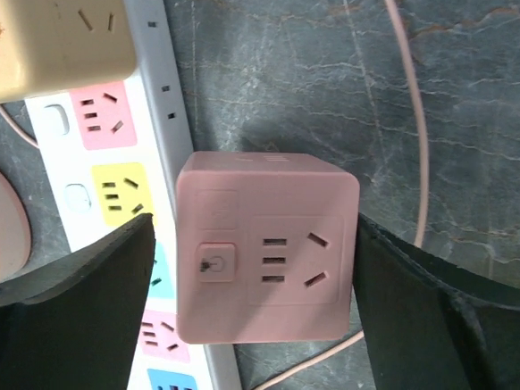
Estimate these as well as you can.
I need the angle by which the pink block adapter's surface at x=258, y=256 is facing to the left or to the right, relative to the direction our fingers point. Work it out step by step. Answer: Normal (right, down, forward): [0.10, 0.21, -0.97]
Fingers: [-0.01, -0.80, 0.59]
Result: Right by 6°
